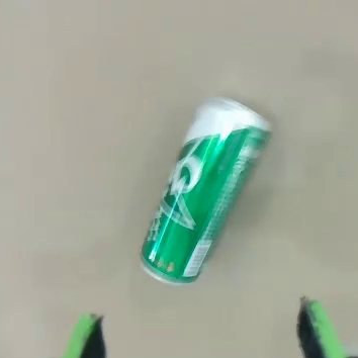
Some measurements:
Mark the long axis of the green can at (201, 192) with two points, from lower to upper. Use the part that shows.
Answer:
(163, 280) and (239, 103)
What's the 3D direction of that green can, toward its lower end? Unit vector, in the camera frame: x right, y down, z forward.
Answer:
[-0.36, 0.89, 0.26]
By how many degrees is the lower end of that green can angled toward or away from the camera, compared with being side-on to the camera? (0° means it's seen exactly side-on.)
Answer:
Away by 17°
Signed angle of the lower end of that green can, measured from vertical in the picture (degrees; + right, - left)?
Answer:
-23
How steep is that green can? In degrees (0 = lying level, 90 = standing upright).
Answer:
1°
